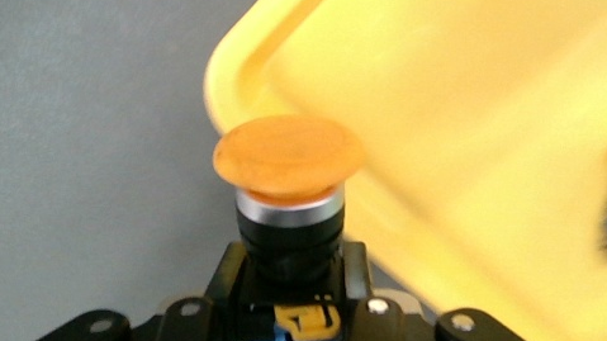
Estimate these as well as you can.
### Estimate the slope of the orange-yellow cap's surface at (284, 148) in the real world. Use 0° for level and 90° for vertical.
86°

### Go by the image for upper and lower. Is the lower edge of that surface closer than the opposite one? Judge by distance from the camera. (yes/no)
yes

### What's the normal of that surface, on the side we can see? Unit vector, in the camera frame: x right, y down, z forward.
(0.01, -0.86, -0.51)

